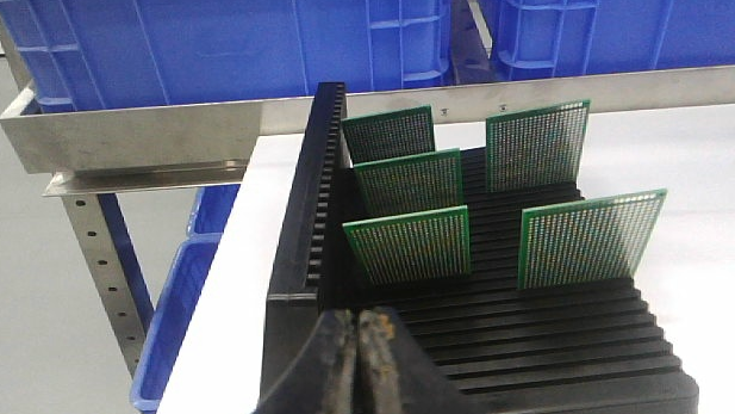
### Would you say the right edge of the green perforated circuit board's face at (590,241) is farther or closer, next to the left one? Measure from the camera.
Farther.

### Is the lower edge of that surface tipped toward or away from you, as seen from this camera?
Away.

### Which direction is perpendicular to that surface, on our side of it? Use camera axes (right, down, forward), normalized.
(0.10, 0.79, -0.60)

